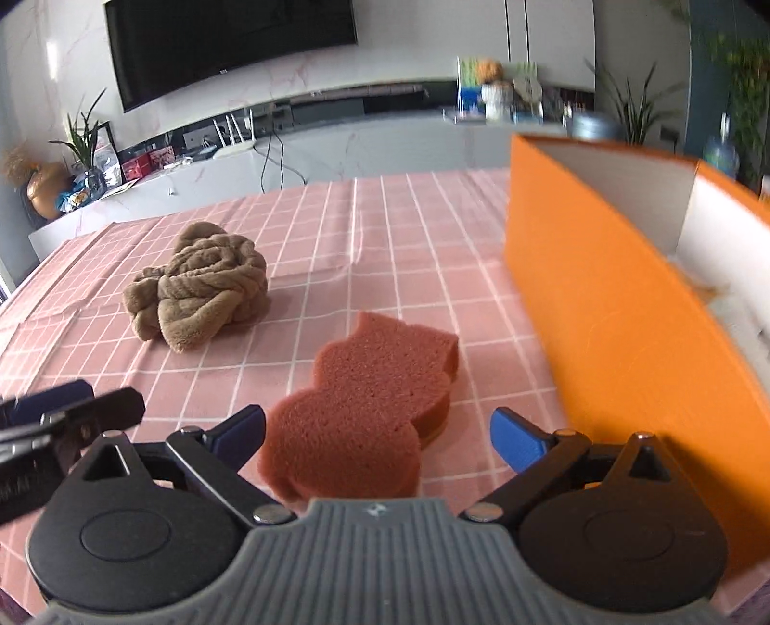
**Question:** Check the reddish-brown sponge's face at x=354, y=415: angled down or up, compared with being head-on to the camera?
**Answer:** Up.

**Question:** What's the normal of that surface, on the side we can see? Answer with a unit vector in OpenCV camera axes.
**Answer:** x=-0.06, y=-0.77, z=-0.63

